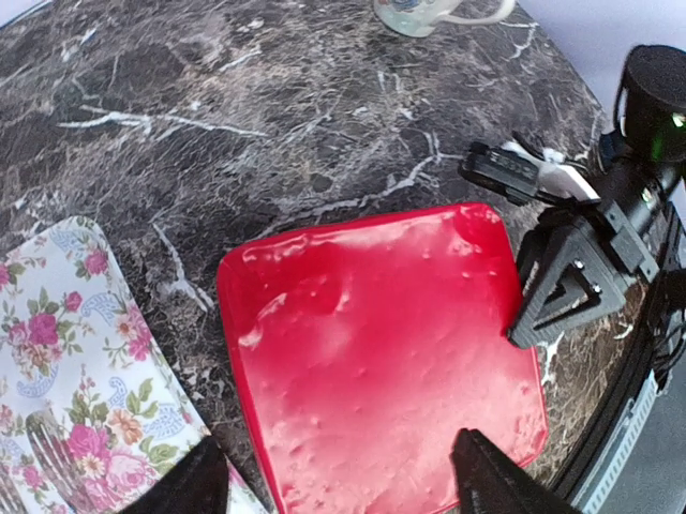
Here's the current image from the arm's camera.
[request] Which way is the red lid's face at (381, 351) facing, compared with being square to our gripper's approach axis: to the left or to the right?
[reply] right
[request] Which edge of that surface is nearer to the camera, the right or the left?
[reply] left
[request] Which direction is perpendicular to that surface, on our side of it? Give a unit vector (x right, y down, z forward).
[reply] x=0.27, y=-0.18, z=-0.95
